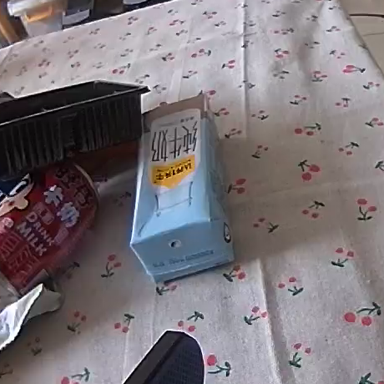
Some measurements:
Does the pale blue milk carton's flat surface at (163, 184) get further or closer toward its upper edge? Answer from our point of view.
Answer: further
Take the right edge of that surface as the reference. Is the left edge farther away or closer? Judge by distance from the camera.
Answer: farther away
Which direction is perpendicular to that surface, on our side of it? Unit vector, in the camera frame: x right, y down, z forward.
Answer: (-0.32, -0.71, -0.63)
